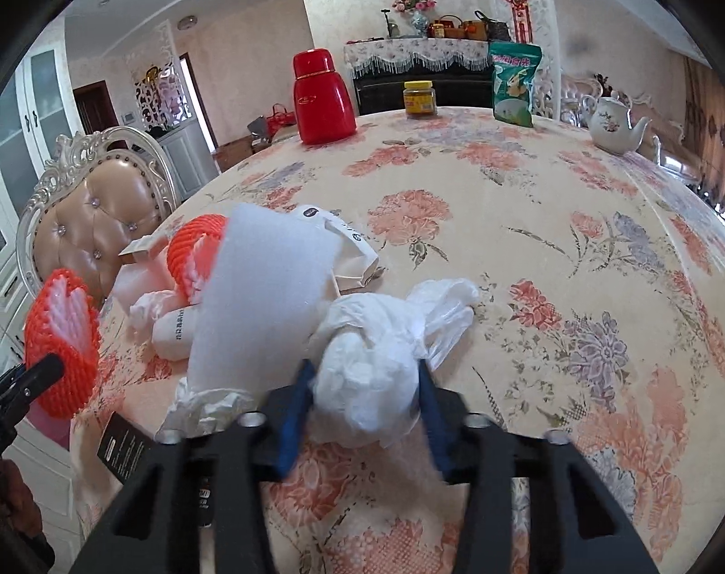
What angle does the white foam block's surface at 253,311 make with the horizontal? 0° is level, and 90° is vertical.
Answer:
54°
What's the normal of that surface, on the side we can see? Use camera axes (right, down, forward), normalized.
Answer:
(0.23, 0.06, -0.97)
